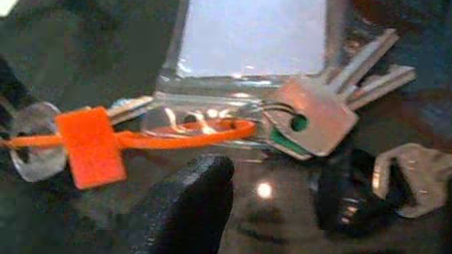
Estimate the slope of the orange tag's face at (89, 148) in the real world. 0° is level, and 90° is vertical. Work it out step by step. Normal (right, down, forward): (0.02, 0.00, -1.00)
Up: (-0.33, -0.35, -0.88)
Result: 29 degrees
